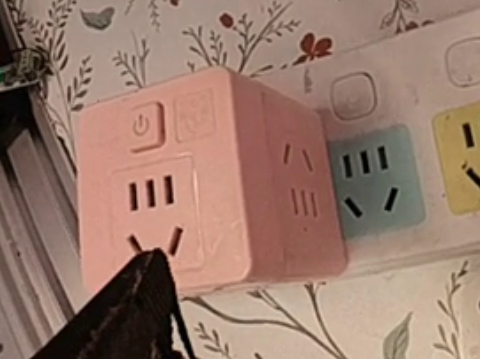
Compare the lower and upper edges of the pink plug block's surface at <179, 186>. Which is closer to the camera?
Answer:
Lower
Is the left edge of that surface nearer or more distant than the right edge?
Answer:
More distant
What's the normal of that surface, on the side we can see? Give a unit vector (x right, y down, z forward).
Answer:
[-0.51, -0.13, -0.85]
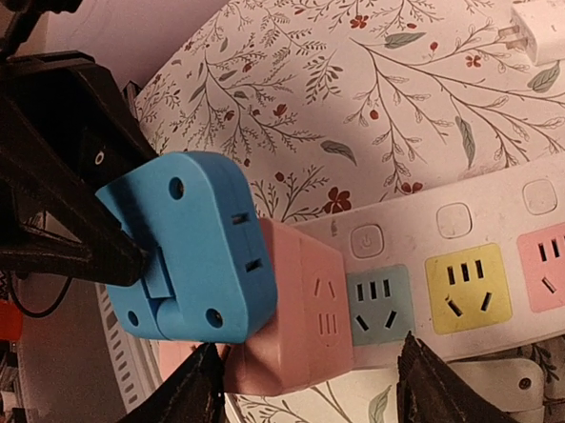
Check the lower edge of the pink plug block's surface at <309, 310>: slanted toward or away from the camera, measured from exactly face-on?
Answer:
Toward
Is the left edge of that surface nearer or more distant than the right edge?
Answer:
Nearer
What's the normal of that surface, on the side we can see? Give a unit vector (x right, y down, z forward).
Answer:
[0.84, -0.23, -0.50]
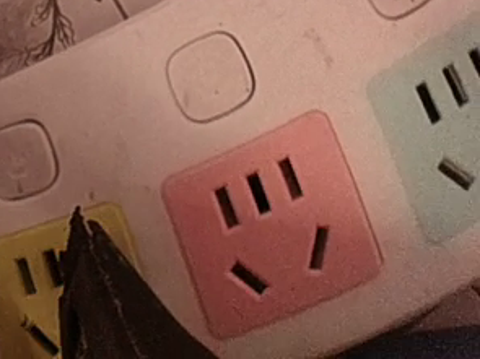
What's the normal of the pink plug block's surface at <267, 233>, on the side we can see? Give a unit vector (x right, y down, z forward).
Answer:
[-0.04, 0.04, -1.00]
